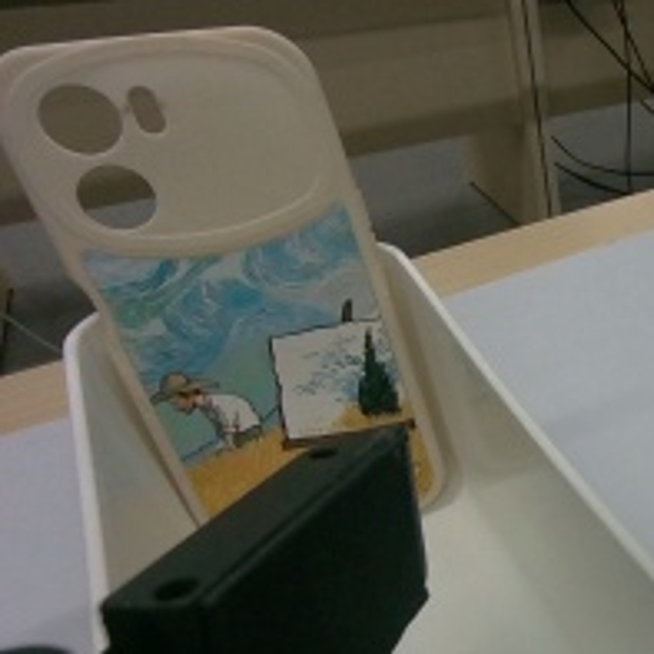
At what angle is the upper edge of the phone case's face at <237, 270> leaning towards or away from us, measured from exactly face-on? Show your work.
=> Normal (right, down, forward): (0.04, 0.19, -0.98)
Result: 8 degrees towards us.
